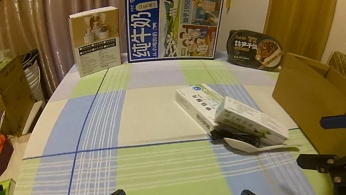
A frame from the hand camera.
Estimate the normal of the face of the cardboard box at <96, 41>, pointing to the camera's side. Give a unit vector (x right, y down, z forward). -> (0.54, 0.46, -0.71)
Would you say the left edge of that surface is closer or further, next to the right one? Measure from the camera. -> Closer.
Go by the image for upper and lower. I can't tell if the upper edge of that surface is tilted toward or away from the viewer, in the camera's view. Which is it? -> Toward the viewer.
